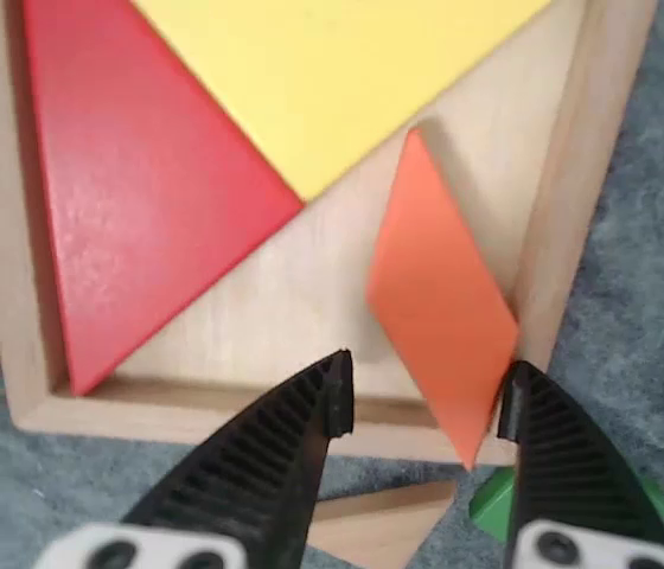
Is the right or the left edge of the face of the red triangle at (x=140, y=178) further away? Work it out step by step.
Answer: Normal (right, down, forward): [-0.13, 0.37, -0.92]
Result: left
